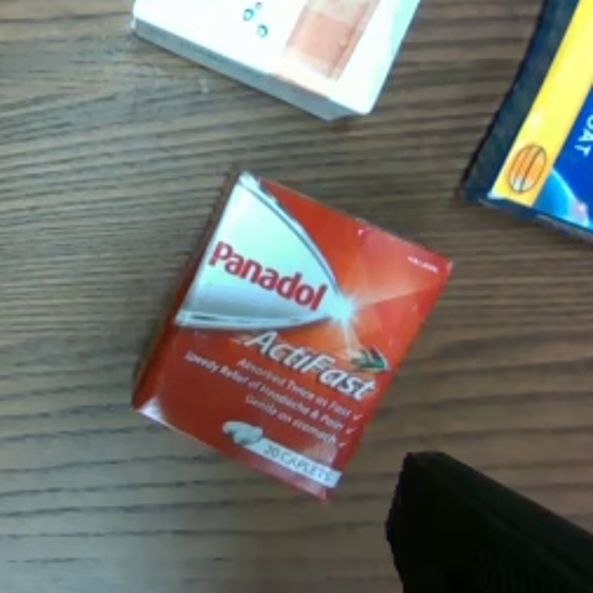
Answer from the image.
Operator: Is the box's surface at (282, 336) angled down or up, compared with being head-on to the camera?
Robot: Down
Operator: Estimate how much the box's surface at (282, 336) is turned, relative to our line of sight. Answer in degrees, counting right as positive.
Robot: 8
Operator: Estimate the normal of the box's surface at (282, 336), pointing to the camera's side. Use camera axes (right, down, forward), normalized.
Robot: x=0.15, y=0.15, z=-0.98
